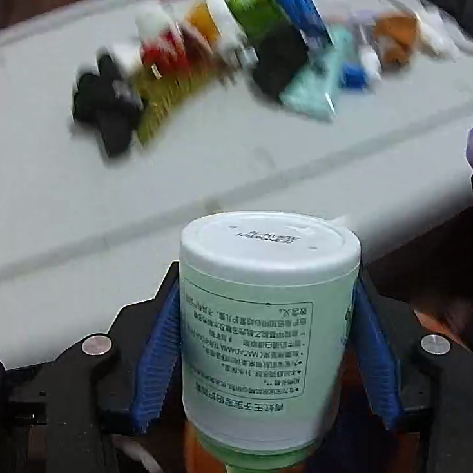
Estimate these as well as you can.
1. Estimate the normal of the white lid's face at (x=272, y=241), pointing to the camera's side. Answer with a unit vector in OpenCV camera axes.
[0.01, -0.94, -0.35]
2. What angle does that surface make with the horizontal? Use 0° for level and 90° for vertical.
38°
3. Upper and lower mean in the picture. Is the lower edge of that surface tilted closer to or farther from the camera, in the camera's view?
closer to the camera
